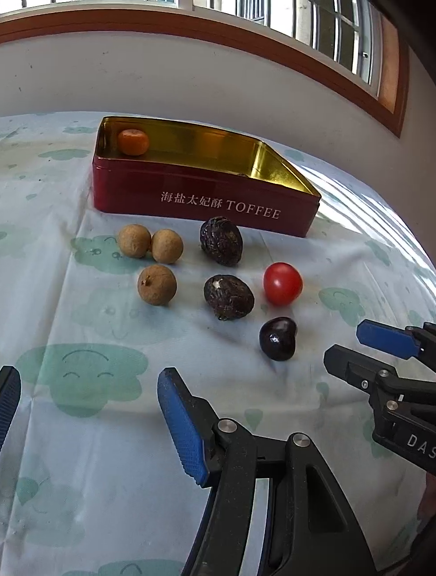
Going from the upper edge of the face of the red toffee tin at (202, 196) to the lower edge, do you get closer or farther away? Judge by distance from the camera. farther away
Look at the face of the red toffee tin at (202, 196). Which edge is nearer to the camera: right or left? left
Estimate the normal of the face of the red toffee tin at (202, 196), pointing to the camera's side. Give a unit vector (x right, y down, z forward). (0.22, 0.73, -0.65)
